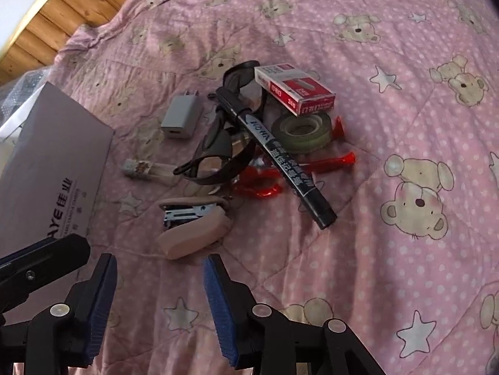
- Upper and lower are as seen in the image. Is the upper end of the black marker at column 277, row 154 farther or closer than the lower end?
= Farther
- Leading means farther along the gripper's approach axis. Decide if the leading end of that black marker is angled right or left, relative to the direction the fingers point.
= Left
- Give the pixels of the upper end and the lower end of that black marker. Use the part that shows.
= column 216, row 90 and column 331, row 223
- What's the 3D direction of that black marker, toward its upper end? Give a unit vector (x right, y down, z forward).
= (-0.56, -0.75, 0.36)
